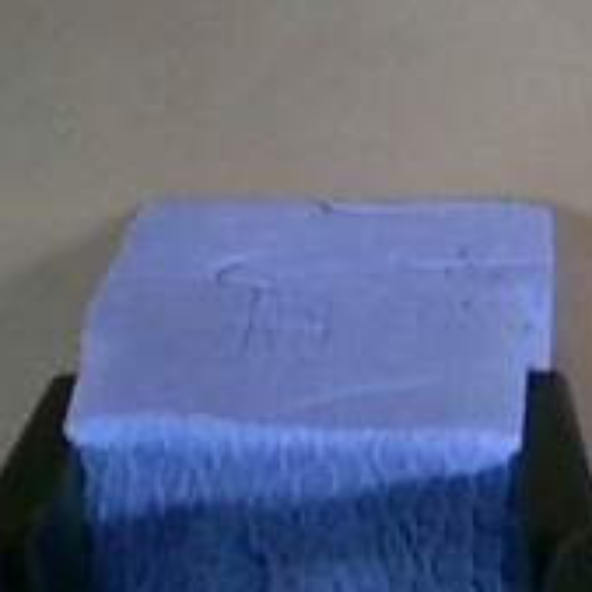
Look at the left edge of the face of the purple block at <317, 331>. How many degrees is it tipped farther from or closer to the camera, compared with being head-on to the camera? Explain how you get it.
Normal (right, down, forward): (0.00, -0.89, -0.46)
Result: 0°
